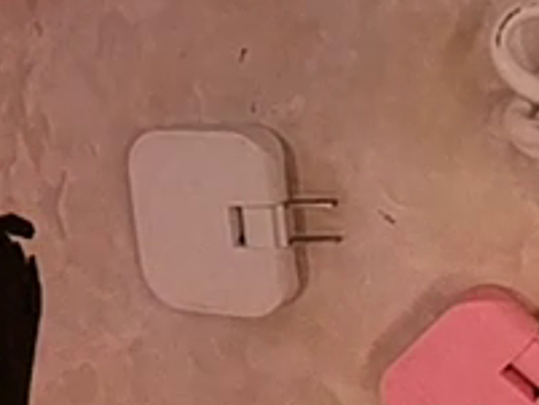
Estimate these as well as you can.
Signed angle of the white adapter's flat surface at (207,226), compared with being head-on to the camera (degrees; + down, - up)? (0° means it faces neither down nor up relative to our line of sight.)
18
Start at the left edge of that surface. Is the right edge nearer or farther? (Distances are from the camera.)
Nearer
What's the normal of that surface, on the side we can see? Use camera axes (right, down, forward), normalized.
(-0.46, 0.25, -0.86)
